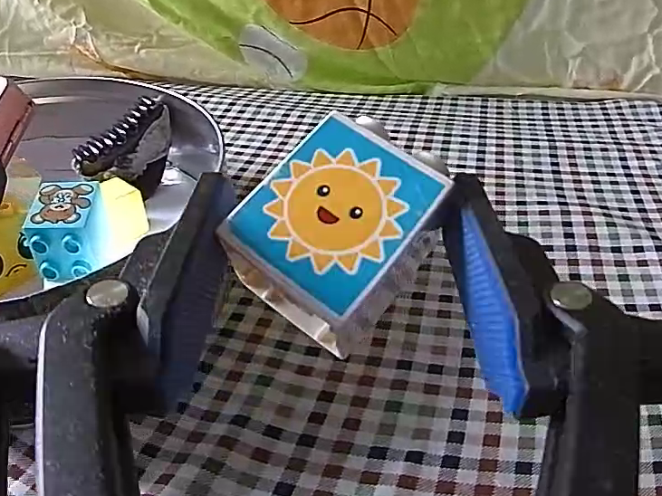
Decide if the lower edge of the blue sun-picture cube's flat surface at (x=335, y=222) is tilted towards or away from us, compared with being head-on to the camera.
Towards.
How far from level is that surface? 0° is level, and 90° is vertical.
32 degrees.
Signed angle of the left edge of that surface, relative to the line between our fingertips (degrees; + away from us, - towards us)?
3
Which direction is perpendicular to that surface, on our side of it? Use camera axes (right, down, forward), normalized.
(-0.06, -0.37, -0.93)
